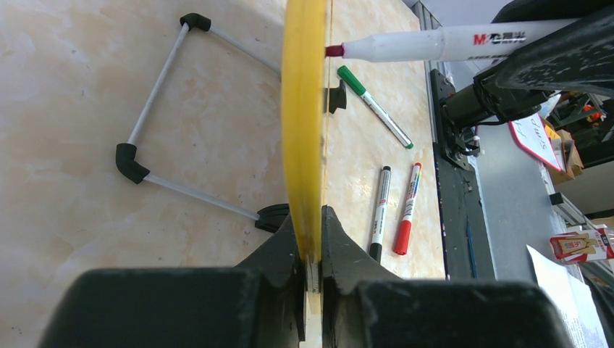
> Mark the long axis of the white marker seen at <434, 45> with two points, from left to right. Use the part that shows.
<326, 54> and <573, 33>
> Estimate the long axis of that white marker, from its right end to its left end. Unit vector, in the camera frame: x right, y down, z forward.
(-0.99, 0.05, 0.12)
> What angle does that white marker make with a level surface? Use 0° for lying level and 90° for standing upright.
44°
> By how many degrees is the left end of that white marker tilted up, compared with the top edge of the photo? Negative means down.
-5
